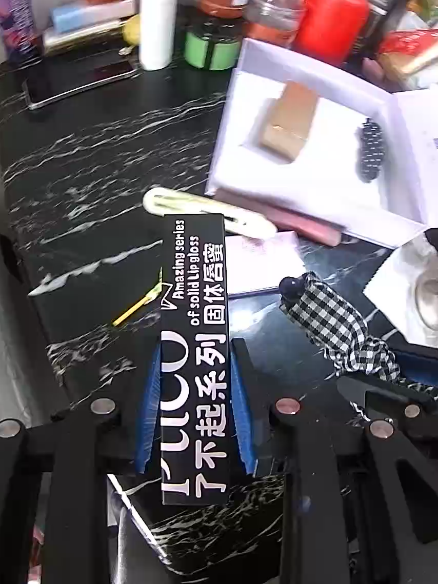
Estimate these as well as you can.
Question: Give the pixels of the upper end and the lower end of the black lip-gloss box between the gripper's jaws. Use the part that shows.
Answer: (194,214) and (193,504)

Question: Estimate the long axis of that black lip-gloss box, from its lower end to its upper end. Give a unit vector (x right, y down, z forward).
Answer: [-0.02, -0.97, 0.23]

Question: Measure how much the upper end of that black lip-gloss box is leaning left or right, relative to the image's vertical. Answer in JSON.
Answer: {"direction": "none", "degrees": 0}

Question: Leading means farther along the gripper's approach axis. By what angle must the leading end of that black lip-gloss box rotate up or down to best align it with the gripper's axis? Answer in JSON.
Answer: {"turn": "down", "degrees": 56}

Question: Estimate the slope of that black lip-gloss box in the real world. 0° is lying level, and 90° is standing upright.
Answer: 1 degree

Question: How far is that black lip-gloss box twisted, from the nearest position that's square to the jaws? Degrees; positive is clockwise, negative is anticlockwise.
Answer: 0

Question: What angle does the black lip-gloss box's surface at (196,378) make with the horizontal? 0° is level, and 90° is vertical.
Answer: 6 degrees

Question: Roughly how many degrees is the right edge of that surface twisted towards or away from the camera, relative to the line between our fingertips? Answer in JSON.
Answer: {"direction": "none", "degrees": 0}

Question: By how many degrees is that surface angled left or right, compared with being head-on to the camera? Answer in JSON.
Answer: {"direction": "right", "degrees": 1}

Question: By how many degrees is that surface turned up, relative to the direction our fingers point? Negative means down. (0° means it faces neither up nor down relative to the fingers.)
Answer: 33

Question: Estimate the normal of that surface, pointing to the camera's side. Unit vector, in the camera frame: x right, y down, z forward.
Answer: [0.09, -0.22, -0.97]

